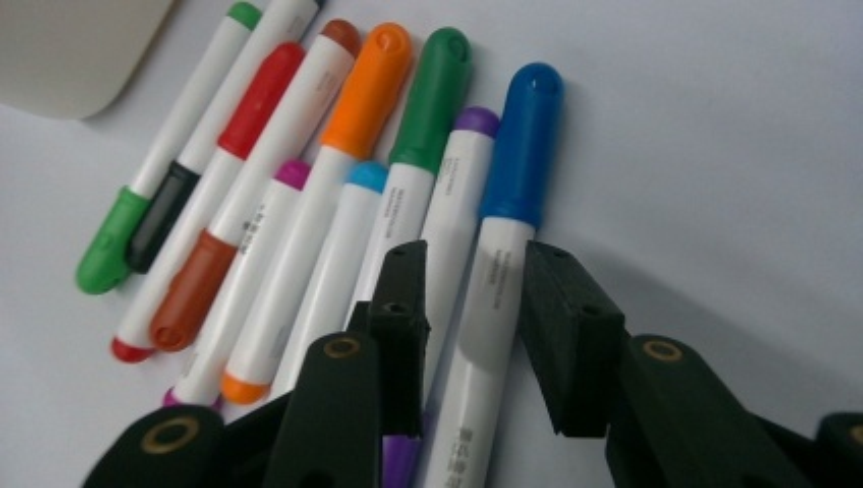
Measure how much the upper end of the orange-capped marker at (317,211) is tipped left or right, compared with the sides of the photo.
Right by 24°.

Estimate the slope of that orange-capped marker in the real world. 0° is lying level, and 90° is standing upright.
1°.

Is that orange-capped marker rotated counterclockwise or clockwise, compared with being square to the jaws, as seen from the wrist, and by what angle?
Clockwise by 24°.

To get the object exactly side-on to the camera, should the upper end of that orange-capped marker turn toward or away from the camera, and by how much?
0°.

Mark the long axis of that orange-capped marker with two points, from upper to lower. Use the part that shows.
(399,26) and (233,401)

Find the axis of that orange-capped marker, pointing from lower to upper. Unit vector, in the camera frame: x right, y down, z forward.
x=0.40, y=-0.92, z=0.03

